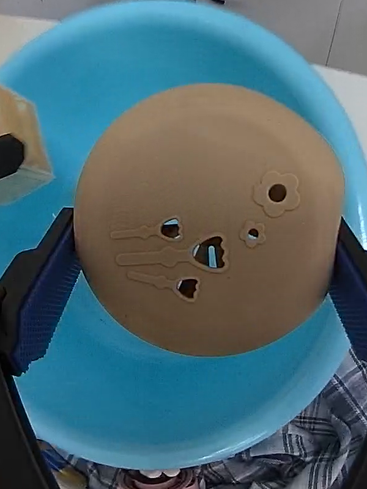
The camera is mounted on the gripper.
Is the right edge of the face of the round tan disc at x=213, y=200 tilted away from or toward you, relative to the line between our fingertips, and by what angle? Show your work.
Normal (right, down, forward): (-0.15, 0.11, -0.98)
Line between the fingertips: (1.00, 0.01, -0.03)
Result: 7° toward me.
